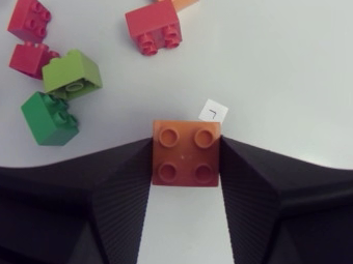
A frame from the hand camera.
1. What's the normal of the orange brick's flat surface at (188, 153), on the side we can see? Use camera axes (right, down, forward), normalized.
x=-0.08, y=0.08, z=-0.99
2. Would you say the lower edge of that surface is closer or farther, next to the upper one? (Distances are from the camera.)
Farther
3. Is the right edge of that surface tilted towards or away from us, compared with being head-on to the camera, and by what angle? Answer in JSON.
{"direction": "towards", "degrees": 2}
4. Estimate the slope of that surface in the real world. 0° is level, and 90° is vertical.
7 degrees
